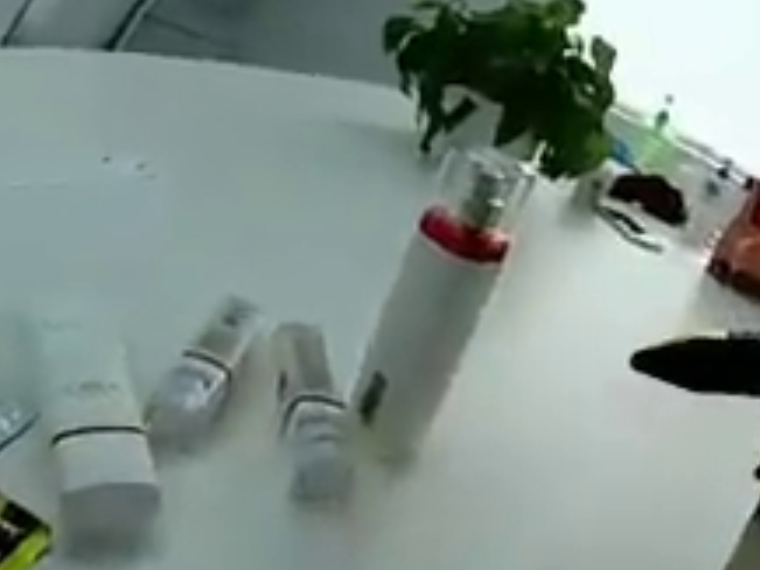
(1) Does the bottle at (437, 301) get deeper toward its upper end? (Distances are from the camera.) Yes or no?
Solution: no
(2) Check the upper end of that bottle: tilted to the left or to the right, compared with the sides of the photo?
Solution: to the right
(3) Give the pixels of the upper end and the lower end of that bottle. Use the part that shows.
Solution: (499, 152) and (371, 449)
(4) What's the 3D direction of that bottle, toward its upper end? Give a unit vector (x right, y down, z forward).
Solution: (0.35, -0.88, -0.31)
